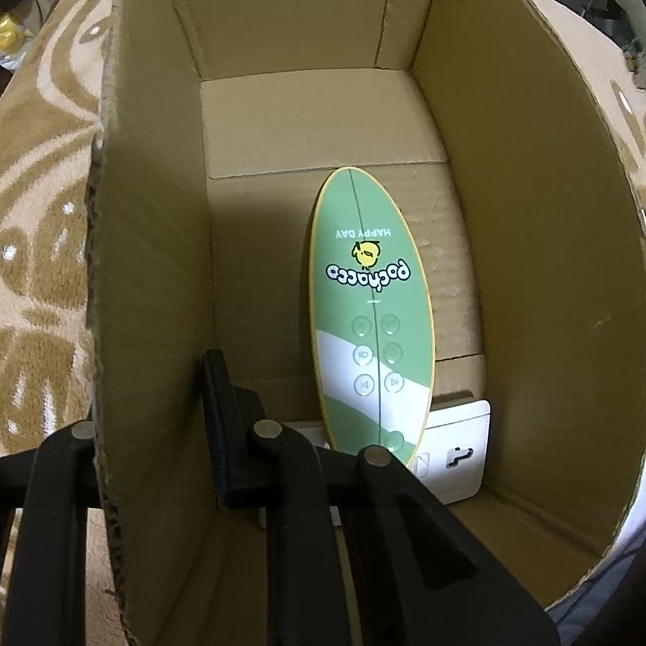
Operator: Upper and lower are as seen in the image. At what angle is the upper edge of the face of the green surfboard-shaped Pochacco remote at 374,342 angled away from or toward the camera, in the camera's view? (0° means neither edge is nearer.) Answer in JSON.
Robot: {"direction": "away", "degrees": 6}
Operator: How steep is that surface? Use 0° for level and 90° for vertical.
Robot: 3 degrees
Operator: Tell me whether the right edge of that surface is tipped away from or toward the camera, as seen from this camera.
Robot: Away
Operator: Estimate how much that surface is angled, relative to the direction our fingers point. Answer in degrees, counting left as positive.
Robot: 20
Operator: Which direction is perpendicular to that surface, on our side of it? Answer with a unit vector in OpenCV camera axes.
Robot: [0.12, -0.15, -0.98]
